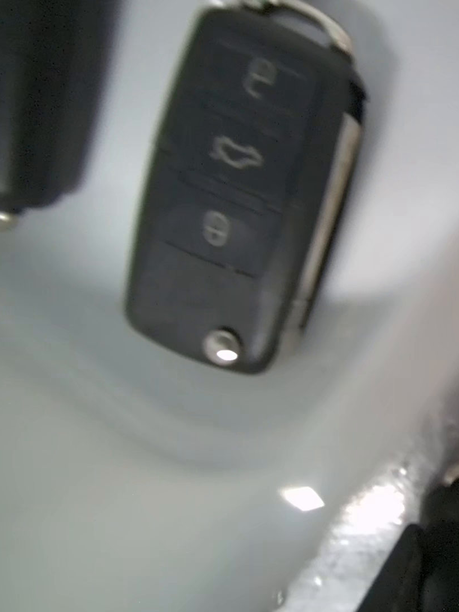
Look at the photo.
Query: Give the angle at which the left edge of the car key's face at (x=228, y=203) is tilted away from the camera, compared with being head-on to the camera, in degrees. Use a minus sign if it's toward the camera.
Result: 32
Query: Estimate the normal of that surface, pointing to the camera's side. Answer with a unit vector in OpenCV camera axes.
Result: x=-0.53, y=0.09, z=-0.84
